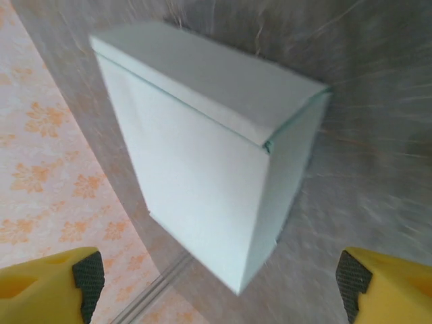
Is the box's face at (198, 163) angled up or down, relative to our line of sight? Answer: Down.
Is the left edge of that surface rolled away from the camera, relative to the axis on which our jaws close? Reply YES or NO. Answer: YES
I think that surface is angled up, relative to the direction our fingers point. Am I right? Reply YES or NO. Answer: NO
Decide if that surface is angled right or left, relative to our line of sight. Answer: Left.
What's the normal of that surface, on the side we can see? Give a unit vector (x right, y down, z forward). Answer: (-0.66, 0.54, -0.52)
